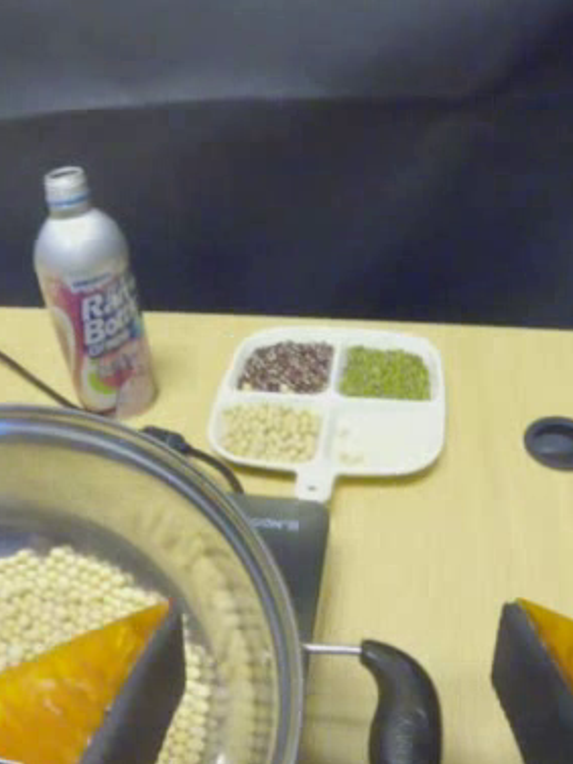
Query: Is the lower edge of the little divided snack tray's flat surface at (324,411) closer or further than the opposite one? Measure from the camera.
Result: Closer
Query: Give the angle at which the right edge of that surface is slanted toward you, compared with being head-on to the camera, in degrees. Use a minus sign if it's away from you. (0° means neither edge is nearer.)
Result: 7
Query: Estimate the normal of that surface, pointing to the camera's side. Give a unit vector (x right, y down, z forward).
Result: x=-0.12, y=-0.77, z=-0.63
